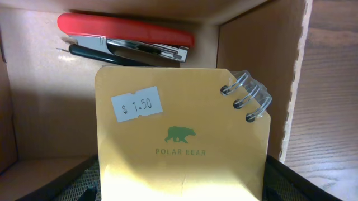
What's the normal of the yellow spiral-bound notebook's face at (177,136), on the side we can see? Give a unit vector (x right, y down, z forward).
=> (0.01, 0.08, -1.00)
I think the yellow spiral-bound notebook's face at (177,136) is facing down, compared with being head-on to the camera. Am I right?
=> Yes.
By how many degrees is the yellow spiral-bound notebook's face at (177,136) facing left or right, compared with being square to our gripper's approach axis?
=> 1 degree right.
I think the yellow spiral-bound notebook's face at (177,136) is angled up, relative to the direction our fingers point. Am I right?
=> Yes.
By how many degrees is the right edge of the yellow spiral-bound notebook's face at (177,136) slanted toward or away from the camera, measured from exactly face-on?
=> 0 degrees.
